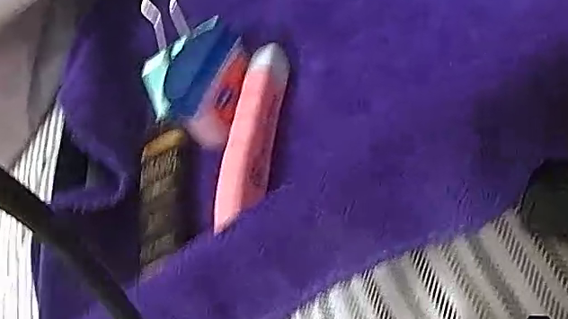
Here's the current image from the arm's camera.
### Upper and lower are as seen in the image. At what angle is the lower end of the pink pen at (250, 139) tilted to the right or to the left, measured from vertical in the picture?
left by 15°

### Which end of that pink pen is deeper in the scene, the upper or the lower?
upper

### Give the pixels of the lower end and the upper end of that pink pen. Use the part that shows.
(229, 236) and (280, 44)

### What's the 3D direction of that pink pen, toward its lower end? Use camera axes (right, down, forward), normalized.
(-0.18, 0.80, -0.57)

